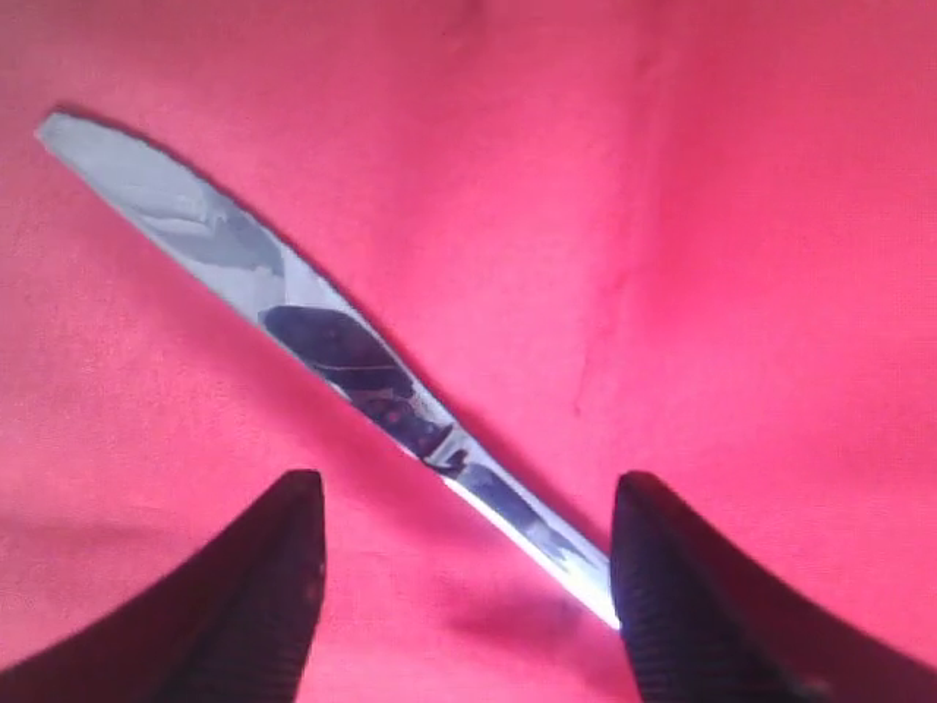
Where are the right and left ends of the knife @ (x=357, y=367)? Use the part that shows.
(x=628, y=614) and (x=63, y=102)
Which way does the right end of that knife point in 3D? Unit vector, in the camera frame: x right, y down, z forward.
(0.73, 0.67, 0.10)
